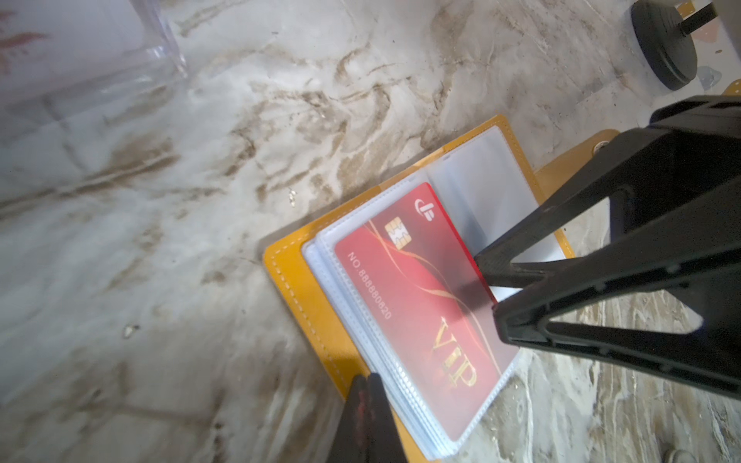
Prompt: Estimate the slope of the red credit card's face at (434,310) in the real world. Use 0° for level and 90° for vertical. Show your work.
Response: Normal (right, down, forward): x=0.41, y=-0.22, z=-0.88
Up: x=0.42, y=-0.23, z=-0.88
Result: 1 degree.

